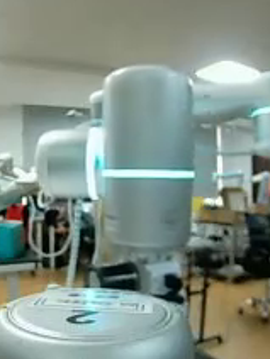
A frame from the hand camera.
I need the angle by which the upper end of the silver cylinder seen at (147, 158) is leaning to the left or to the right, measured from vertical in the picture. 2° left
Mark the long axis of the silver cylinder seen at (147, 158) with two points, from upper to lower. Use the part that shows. (143, 67) and (149, 249)
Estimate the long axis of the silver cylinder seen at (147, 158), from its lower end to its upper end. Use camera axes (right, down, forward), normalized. x=-0.03, y=-1.00, z=-0.02
